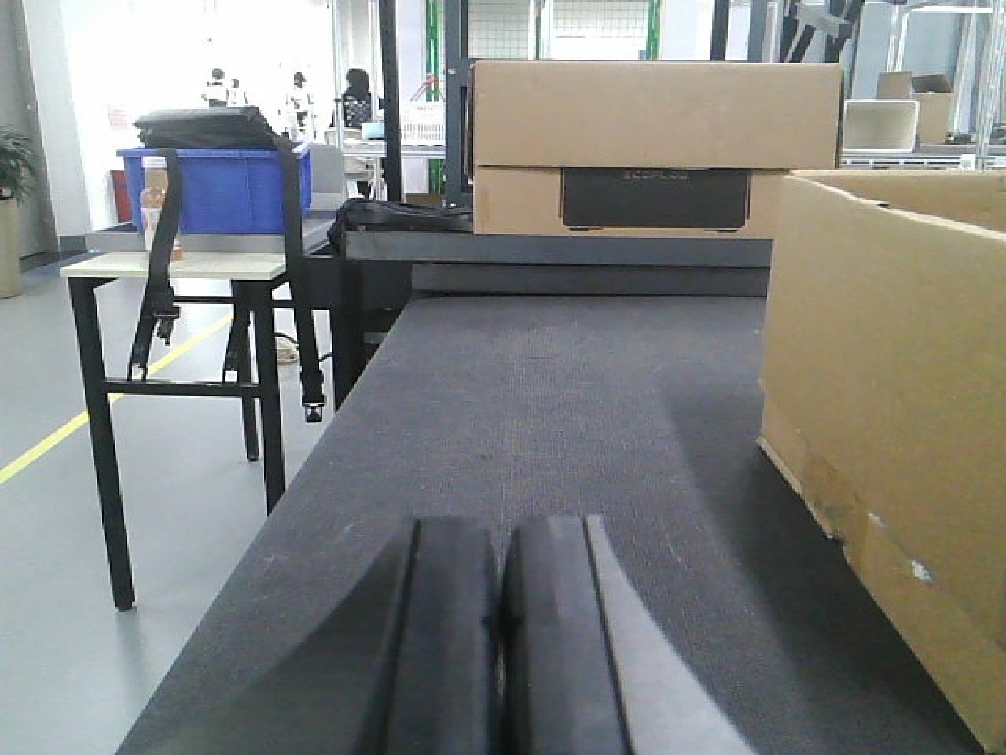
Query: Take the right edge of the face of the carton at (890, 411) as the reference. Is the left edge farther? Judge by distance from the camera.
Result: Yep
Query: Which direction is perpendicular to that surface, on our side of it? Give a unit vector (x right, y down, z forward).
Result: (-1.00, 0.04, 0.04)
